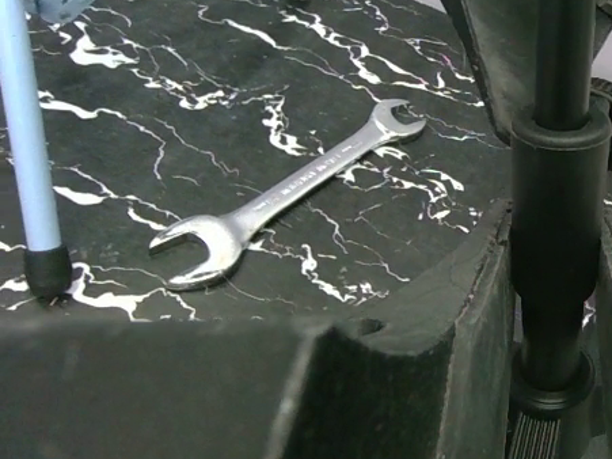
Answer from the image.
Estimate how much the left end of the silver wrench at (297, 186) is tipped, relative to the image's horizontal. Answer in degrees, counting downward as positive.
35
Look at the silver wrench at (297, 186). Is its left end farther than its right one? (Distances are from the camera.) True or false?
false
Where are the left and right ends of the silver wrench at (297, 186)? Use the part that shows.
(161, 281) and (413, 106)
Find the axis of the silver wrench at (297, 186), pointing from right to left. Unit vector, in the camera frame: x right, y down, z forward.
x=-0.69, y=0.57, z=-0.44
